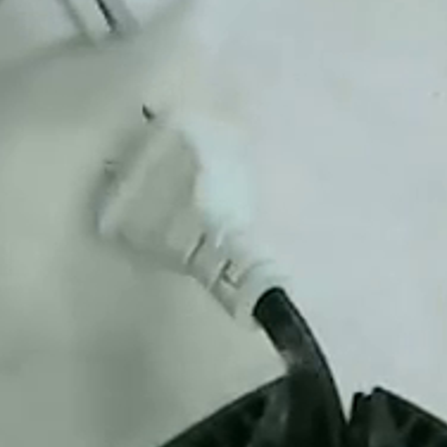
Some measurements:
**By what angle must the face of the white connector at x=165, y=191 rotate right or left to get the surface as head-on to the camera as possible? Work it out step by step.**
Normal (right, down, forward): (-0.13, -0.39, -0.91)
Result: Turn it right by 11°

